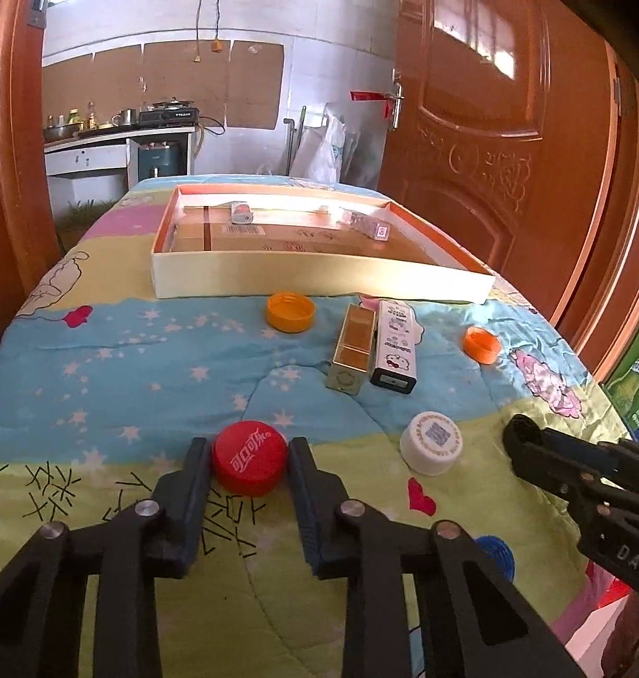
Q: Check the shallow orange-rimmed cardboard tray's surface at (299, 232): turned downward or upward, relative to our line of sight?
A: upward
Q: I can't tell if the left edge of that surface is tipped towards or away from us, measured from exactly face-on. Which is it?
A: towards us
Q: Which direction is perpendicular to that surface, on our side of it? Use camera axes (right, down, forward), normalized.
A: (0.19, -0.81, -0.55)
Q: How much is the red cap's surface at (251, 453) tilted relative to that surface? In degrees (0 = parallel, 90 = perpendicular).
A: 4°
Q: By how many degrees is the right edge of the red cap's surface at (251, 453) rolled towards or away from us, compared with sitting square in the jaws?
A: away from us by 3°
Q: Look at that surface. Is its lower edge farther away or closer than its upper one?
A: closer
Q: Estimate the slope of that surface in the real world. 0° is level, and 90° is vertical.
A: 0°
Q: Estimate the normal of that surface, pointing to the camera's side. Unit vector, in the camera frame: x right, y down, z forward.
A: (0.21, -0.77, -0.60)
